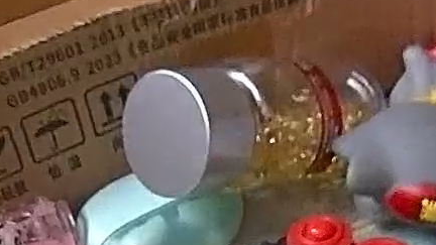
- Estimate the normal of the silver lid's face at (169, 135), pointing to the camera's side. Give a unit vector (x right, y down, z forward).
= [-0.68, 0.11, -0.73]
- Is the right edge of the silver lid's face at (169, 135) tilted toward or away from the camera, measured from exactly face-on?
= Toward.
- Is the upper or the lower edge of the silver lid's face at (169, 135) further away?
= Lower.
